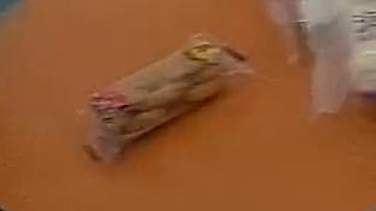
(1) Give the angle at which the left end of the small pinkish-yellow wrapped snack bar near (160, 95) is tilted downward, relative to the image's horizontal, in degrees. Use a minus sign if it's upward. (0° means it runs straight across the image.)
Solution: 31
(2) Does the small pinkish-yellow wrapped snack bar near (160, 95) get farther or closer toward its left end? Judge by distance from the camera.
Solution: closer
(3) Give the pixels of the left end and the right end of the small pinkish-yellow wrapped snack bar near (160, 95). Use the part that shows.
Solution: (82, 141) and (237, 48)
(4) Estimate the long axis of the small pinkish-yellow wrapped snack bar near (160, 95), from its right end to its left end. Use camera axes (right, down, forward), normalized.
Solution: (-0.82, 0.52, -0.23)
